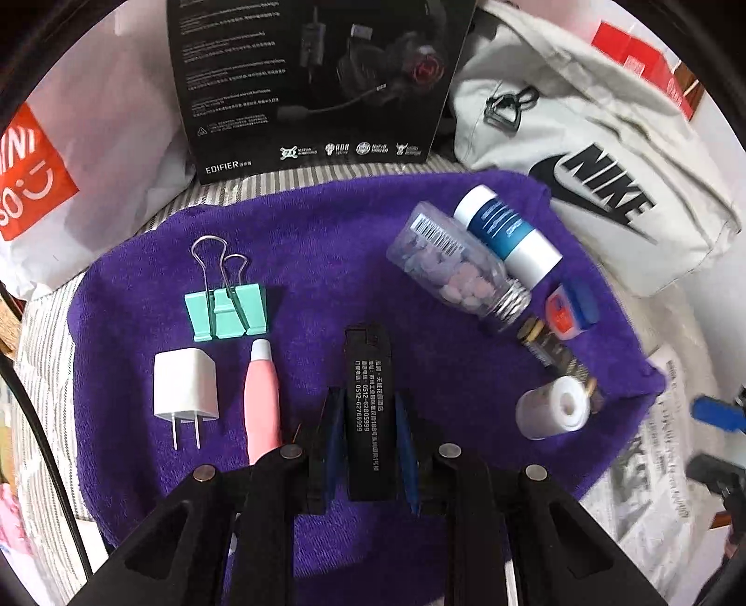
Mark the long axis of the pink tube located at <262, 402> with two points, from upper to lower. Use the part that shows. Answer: <262, 339> and <265, 464>
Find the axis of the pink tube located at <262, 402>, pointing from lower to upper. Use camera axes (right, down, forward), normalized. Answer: x=-0.14, y=-0.85, z=0.51
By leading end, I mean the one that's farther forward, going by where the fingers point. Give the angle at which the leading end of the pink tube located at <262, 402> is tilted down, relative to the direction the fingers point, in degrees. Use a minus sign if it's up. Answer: -47
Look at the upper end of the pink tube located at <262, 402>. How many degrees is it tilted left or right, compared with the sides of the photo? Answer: 1 degree left
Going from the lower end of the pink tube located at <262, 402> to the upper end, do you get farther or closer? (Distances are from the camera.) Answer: farther
